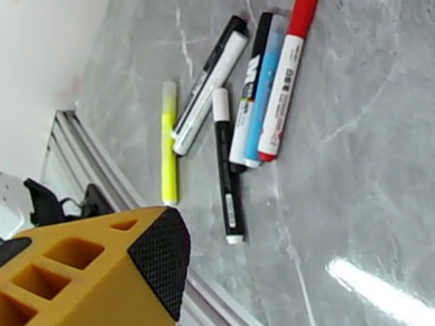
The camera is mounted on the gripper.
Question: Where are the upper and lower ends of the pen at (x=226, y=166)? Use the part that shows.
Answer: (x=218, y=88) and (x=237, y=243)

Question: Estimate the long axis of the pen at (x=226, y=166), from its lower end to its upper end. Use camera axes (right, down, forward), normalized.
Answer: (-0.08, -0.98, 0.17)

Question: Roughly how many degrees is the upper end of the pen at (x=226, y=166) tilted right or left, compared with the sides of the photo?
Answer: 7° left

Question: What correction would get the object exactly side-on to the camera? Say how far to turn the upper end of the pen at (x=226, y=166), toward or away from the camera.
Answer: Turn it 10° toward the camera

